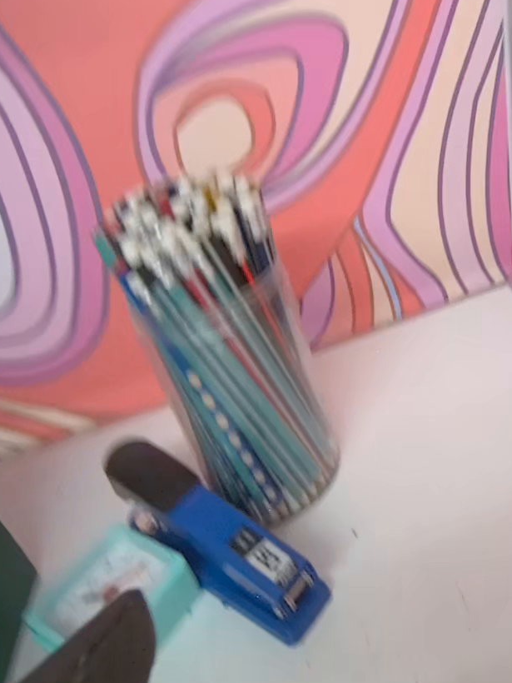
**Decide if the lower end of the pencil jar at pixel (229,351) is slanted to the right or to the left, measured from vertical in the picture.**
Right.

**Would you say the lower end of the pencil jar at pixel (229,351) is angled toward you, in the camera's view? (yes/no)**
No.

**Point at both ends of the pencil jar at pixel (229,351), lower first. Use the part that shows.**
(287,517) and (170,181)

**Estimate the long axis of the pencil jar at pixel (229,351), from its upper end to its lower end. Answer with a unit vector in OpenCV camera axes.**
[0.27, 0.82, 0.50]

